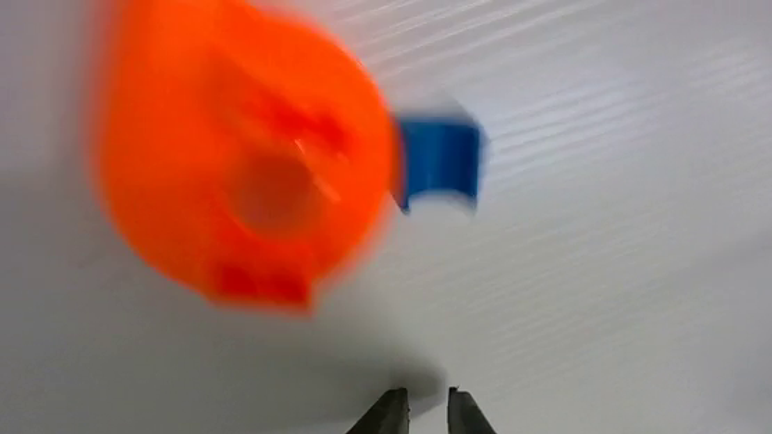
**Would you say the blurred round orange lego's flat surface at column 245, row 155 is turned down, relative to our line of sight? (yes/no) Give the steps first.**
Normal (right, down, forward): [0.28, 0.41, -0.87]
Result: Yes

